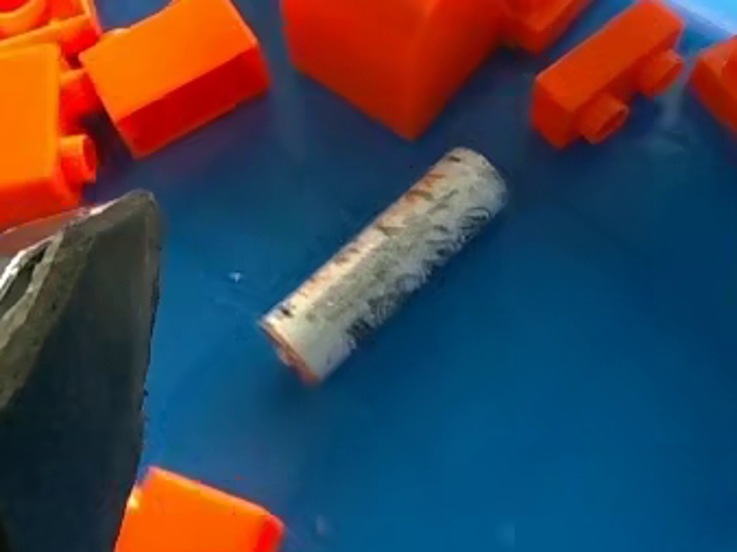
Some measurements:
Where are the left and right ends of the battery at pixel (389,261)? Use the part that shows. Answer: (285,362) and (490,162)
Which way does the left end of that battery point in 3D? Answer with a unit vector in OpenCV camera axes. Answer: x=-0.70, y=0.68, z=-0.22
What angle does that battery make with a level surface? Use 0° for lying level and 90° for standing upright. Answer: 0 degrees.
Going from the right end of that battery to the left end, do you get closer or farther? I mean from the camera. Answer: Closer.
